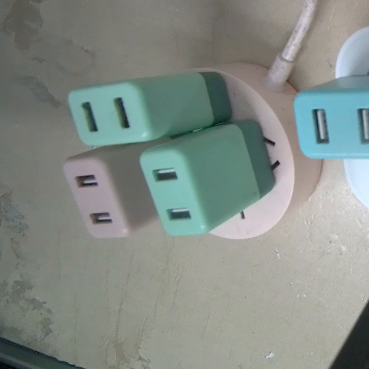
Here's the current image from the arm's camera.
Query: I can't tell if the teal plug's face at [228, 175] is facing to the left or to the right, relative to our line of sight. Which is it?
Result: Right.
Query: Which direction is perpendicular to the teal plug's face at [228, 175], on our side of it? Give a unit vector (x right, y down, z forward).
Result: [0.61, -0.03, -0.79]
